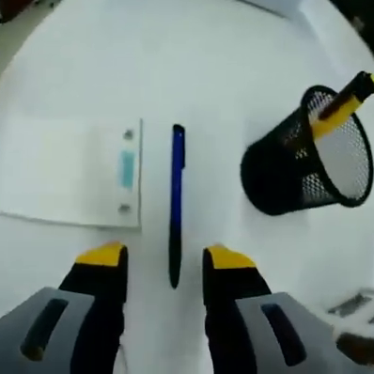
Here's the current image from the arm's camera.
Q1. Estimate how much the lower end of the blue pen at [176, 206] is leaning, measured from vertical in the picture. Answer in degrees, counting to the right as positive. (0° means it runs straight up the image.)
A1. -2

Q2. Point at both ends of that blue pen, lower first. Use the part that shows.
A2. [173, 288] and [178, 124]

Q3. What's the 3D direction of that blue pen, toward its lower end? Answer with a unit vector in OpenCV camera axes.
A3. x=-0.01, y=0.98, z=-0.20

